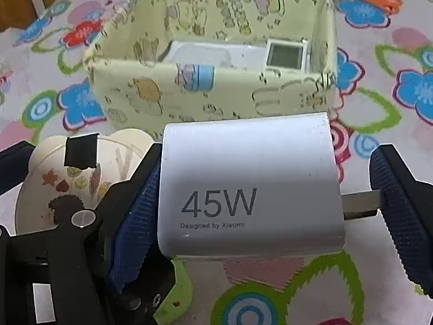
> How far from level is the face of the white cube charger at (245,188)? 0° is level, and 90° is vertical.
14 degrees
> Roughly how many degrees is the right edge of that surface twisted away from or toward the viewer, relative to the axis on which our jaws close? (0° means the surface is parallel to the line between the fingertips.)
toward the viewer by 3 degrees
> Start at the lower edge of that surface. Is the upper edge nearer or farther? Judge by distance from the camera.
farther
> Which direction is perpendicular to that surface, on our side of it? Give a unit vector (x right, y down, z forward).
x=-0.20, y=-0.34, z=-0.92
